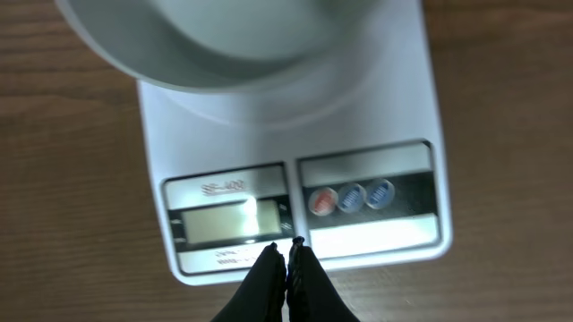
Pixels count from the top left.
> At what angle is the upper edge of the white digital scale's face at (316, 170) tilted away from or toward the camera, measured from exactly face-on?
toward by 7°
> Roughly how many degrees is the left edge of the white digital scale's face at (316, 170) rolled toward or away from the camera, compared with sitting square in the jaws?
away by 4°
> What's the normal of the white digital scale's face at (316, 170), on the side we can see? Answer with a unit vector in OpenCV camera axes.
(-0.08, 0.09, -0.99)
